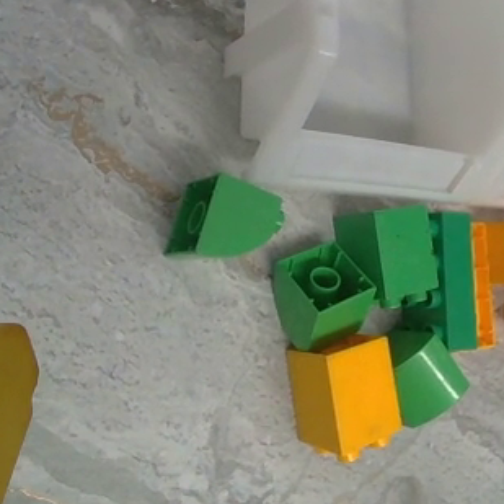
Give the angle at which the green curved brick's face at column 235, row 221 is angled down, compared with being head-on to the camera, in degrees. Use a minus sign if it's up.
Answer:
-2
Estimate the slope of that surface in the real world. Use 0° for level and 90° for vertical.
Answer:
2°
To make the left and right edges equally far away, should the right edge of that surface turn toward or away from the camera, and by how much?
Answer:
Turn it toward the camera by 26°
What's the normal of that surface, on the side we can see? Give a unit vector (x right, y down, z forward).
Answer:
(0.46, 0.01, -0.89)
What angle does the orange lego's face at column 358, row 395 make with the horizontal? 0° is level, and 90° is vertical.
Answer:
3°
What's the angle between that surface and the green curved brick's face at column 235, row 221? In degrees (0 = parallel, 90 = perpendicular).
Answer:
3°
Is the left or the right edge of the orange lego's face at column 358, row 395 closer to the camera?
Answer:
Left
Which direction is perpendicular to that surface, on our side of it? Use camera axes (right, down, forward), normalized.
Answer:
(0.42, -0.02, -0.91)
